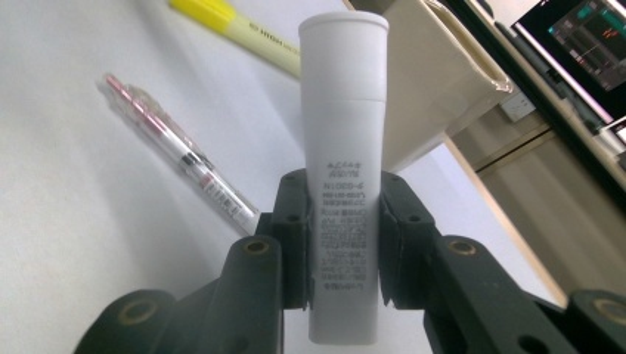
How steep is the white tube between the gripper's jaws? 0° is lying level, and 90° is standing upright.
34 degrees.
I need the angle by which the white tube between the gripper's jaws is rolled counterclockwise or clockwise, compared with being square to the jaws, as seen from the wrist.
Clockwise by 1 degree.
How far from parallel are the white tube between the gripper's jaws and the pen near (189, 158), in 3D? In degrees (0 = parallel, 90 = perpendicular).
44 degrees.
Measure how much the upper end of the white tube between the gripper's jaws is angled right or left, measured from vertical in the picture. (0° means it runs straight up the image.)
Right by 1 degree.
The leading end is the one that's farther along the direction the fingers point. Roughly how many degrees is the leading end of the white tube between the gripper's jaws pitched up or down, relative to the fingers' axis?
Up by 74 degrees.
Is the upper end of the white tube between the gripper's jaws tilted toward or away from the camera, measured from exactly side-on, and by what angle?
Toward by 3 degrees.
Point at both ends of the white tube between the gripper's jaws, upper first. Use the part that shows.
(348, 12) and (341, 344)
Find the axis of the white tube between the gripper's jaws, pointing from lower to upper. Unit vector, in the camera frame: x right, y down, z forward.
(0.02, -1.00, -0.04)
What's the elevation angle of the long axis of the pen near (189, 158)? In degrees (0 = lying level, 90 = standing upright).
0 degrees.
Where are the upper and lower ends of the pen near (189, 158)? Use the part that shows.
(107, 72) and (258, 229)
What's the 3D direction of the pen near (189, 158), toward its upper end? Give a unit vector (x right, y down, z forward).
(-0.69, -0.73, -0.05)
